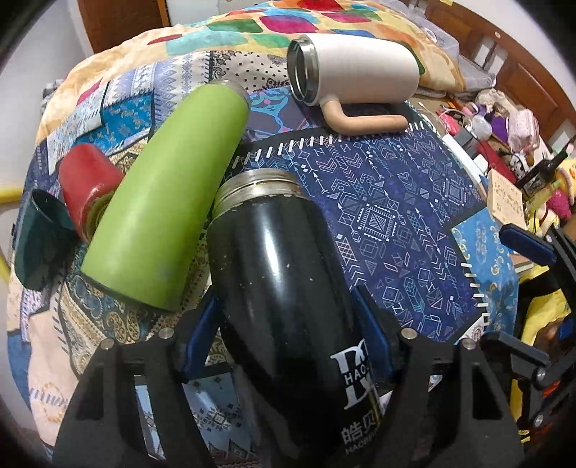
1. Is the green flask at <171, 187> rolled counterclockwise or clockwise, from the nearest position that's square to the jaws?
clockwise
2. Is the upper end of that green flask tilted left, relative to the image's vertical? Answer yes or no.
no
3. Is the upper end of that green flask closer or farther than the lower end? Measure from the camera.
farther
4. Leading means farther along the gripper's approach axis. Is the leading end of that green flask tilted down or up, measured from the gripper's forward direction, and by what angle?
up by 49 degrees
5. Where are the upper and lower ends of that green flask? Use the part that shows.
<235, 82> and <130, 302>
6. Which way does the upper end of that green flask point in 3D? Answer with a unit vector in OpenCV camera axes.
[0.15, -0.90, 0.41]
